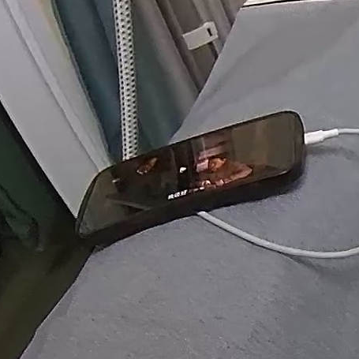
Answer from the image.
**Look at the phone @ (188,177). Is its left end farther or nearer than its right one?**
Farther.

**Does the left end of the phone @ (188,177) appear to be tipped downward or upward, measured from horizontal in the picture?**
Down.

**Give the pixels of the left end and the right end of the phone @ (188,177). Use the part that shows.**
(73,220) and (306,142)

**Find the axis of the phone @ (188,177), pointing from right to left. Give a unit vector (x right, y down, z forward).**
x=-0.91, y=0.26, z=0.31

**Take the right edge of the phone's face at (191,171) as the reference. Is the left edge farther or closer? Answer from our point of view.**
Farther.

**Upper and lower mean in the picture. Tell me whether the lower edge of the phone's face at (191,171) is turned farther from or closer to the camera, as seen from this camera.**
Closer.

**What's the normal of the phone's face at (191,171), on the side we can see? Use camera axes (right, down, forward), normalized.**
x=-0.39, y=-0.76, z=-0.52

